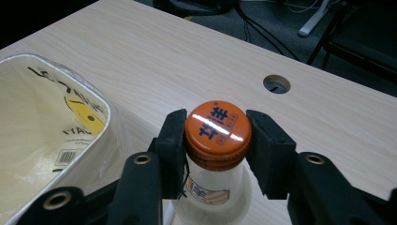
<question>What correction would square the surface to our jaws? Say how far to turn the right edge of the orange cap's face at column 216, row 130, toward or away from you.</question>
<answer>turn it toward me by 1°</answer>
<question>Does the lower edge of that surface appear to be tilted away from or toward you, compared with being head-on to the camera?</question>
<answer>toward me</answer>
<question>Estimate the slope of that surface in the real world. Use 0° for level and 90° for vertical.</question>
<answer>4°</answer>
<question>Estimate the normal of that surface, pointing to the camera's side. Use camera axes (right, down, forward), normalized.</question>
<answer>x=0.02, y=-0.64, z=-0.77</answer>
